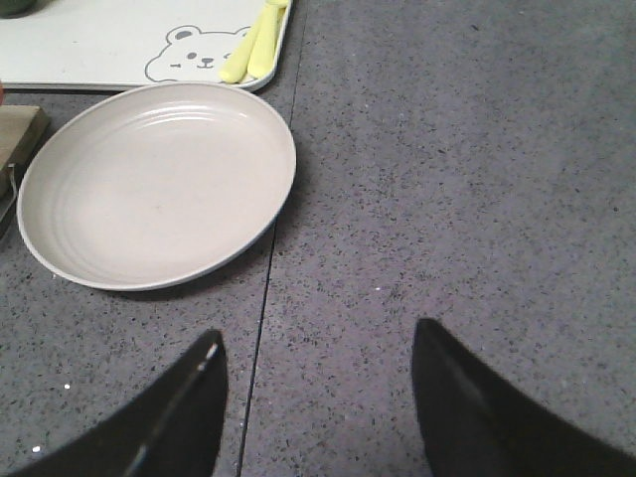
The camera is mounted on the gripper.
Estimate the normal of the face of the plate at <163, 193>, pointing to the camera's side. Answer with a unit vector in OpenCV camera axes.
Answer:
x=-0.11, y=-0.58, z=-0.81
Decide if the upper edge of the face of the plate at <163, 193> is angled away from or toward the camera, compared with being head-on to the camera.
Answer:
away
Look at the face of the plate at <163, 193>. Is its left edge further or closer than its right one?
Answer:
further
